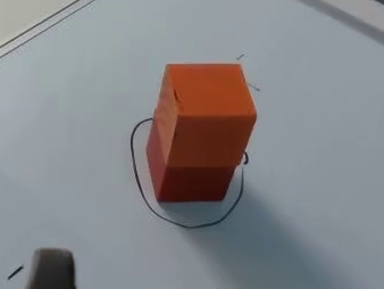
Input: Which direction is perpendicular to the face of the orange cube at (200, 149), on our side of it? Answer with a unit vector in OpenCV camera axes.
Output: [0.14, 0.79, -0.60]
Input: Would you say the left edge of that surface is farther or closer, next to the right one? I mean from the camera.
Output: Closer.
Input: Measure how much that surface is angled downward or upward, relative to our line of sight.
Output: Downward by 53°.
